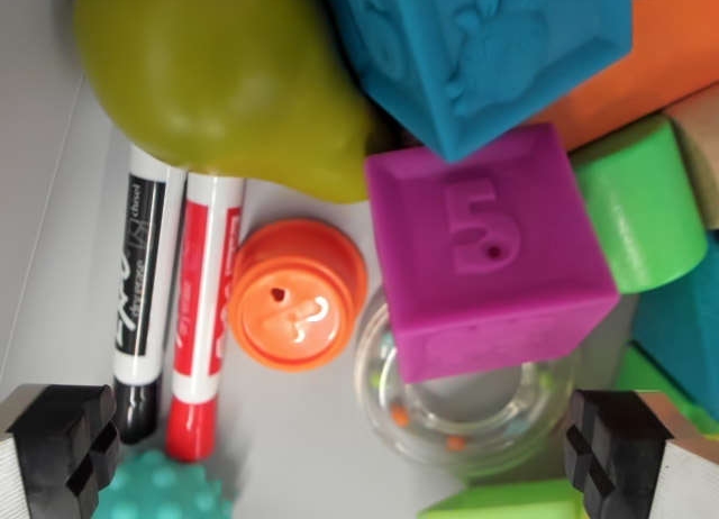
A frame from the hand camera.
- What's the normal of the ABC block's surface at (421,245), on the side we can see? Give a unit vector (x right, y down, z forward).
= (-0.08, -0.32, -0.95)
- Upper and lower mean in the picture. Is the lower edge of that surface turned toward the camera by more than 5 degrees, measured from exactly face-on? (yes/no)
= yes
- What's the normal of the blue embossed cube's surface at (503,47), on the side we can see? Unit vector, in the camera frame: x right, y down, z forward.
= (0.38, 0.42, -0.82)
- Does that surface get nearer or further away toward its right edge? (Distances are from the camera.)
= further away
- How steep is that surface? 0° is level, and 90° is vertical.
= 23 degrees
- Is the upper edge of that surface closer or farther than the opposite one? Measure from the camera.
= closer
